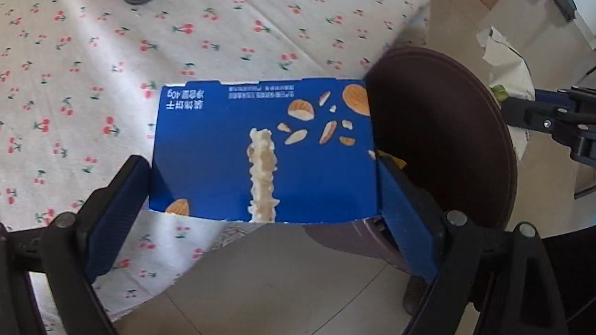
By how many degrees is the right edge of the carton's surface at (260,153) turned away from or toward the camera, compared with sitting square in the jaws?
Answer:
Toward by 7°.
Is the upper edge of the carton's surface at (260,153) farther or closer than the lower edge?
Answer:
Farther.
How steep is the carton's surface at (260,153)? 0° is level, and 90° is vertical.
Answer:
13°.
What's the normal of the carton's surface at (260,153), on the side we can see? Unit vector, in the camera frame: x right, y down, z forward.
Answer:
[0.02, -0.15, -0.99]
